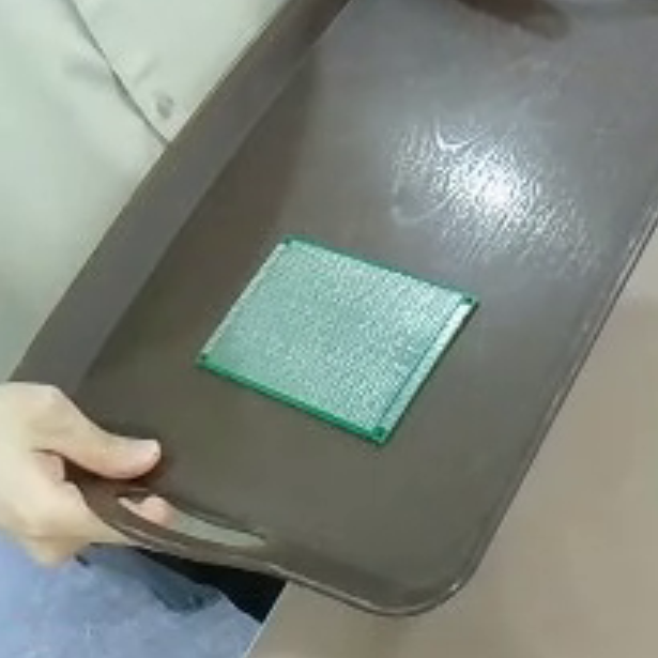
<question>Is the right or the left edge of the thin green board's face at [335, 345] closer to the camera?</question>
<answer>The right edge</answer>
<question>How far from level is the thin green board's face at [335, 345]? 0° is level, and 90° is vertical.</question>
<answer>4 degrees</answer>
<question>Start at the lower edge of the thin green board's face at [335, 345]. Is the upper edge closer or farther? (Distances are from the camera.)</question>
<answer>Farther</answer>
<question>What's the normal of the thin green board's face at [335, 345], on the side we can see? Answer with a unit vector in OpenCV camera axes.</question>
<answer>(-0.40, -0.55, -0.73)</answer>
